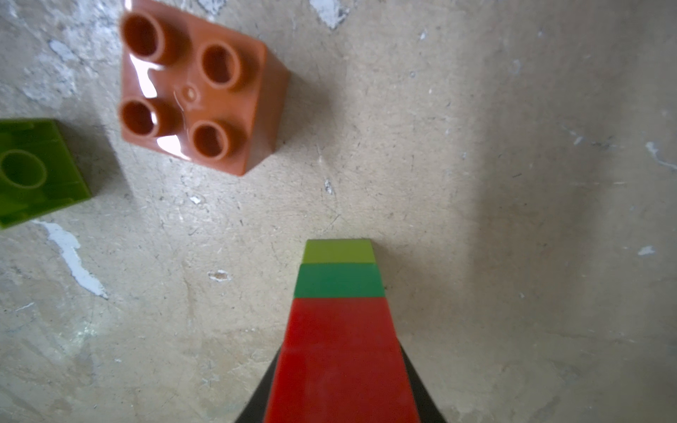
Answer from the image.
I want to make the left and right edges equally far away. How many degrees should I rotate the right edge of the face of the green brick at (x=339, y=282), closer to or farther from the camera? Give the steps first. Normal (right, down, forward): [0.02, -0.91, -0.41]
Result: turn it closer to the camera by 2 degrees
